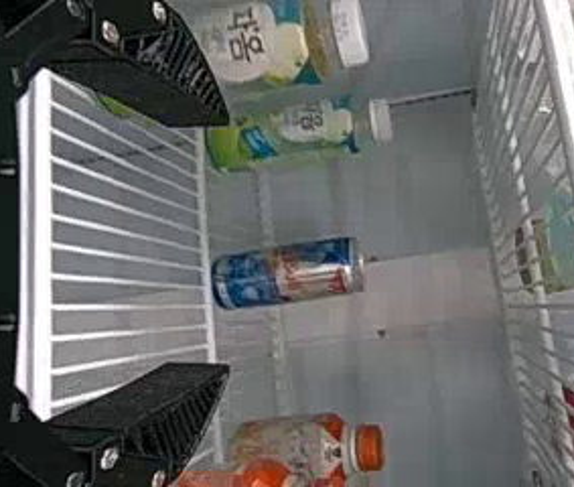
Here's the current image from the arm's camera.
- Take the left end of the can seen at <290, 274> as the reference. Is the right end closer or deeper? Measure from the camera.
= closer
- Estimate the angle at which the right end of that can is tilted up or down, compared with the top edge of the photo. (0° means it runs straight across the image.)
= 11° up
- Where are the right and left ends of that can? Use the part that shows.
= <362, 260> and <213, 289>
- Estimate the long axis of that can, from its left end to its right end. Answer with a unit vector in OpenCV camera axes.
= x=0.92, y=-0.19, z=-0.34
